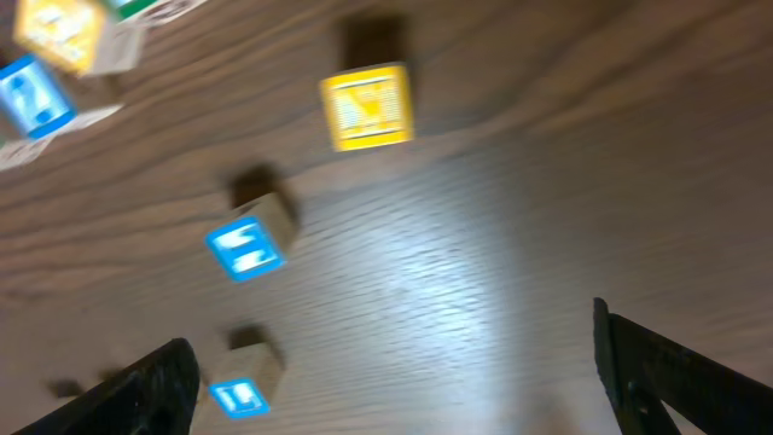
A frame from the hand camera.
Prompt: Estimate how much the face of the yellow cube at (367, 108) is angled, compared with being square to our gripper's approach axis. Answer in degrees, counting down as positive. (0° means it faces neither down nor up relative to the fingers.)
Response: 0

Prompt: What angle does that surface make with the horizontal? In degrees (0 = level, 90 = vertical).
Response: 1°

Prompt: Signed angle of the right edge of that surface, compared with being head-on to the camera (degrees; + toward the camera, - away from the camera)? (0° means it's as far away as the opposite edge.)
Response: 8

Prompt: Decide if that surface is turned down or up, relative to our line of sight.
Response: down

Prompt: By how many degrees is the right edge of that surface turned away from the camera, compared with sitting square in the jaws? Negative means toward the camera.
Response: -6

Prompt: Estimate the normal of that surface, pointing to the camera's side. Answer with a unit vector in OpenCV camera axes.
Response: [-0.10, 0.41, -0.91]

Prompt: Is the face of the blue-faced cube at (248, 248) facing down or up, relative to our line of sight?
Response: down

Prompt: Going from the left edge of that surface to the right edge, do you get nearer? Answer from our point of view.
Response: yes

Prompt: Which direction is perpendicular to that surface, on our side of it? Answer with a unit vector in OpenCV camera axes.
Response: [-0.10, 0.43, -0.90]

